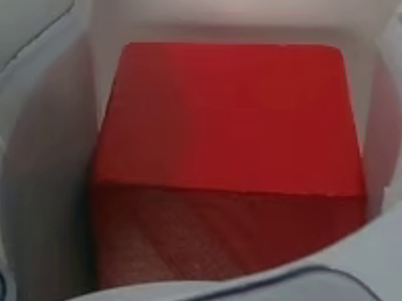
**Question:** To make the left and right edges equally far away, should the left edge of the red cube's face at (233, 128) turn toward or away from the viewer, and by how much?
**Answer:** turn it away from the viewer by 3 degrees

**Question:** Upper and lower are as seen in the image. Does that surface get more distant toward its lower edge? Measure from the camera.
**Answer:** no

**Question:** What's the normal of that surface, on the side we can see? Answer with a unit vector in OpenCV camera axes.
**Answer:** x=0.01, y=-0.71, z=-0.71

